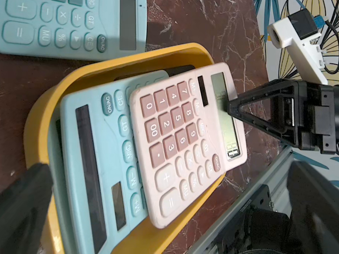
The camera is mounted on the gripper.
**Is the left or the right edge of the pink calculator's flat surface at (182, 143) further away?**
The right edge

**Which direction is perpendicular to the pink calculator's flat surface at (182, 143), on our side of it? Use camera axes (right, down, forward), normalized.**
(0.67, 0.01, -0.75)

